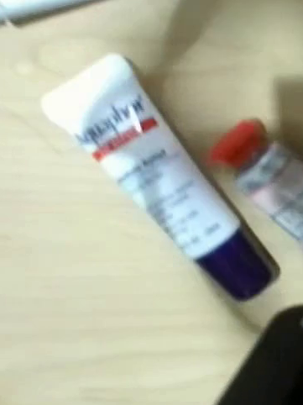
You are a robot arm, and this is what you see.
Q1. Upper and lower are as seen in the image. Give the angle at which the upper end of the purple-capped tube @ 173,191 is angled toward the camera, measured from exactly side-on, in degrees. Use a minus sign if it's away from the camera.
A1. 1

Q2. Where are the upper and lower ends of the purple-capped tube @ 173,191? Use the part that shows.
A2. 73,75 and 262,292

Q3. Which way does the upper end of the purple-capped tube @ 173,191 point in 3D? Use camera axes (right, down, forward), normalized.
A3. [-0.62, -0.79, -0.01]

